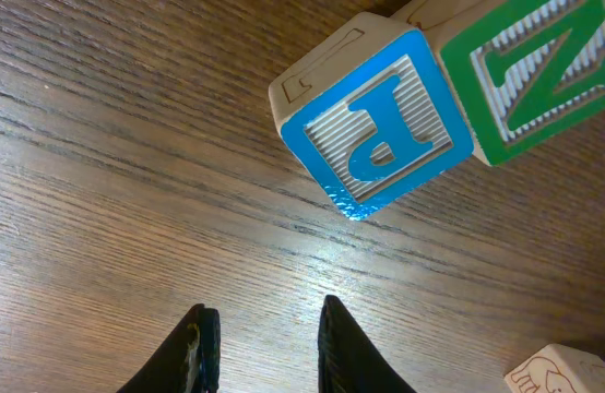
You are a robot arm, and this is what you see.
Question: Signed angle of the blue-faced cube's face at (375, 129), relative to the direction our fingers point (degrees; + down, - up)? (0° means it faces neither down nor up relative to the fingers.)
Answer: 6

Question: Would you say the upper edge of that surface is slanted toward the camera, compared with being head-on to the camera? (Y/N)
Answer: Y

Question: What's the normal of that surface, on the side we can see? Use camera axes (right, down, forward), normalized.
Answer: [0.12, 0.53, -0.84]

